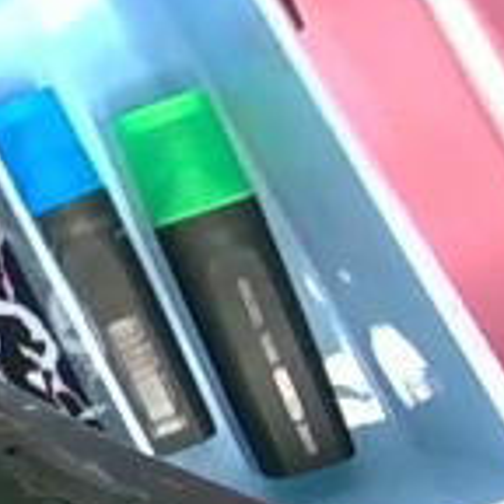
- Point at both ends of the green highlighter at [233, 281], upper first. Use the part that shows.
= [156, 103] and [314, 470]
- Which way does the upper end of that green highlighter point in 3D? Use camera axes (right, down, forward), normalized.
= x=-0.35, y=-0.93, z=-0.13
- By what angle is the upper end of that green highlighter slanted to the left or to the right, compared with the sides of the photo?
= 23° left.
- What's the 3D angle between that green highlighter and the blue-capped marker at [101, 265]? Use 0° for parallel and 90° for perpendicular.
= 4°.
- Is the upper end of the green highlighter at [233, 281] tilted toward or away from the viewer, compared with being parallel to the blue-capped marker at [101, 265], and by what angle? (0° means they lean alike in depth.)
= 2° away.
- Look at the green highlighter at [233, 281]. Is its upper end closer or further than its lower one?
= Closer.
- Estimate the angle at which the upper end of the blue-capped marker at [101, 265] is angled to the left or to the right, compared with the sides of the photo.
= 26° left.
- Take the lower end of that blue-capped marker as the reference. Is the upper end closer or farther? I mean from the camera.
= Closer.
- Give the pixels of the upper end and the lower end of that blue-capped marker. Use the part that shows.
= [17, 95] and [189, 446]
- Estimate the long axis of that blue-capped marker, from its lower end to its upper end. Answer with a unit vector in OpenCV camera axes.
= x=-0.39, y=-0.90, z=-0.17
